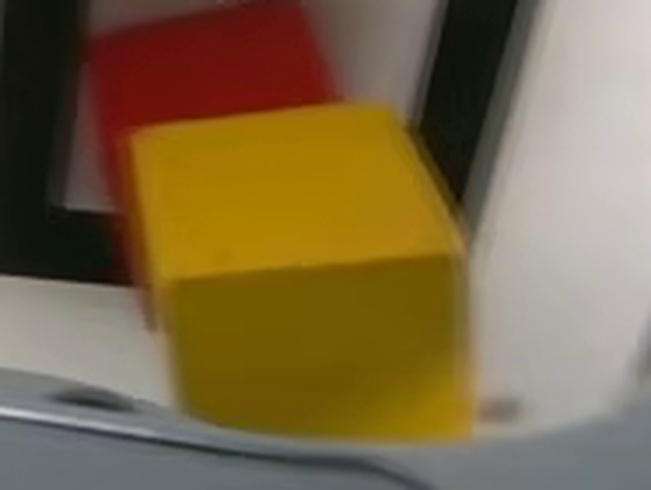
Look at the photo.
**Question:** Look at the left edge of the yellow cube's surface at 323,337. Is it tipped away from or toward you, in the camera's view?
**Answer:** toward me

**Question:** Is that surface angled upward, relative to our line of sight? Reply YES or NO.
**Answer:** NO

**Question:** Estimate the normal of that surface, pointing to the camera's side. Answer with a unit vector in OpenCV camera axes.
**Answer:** (0.21, 0.50, -0.84)

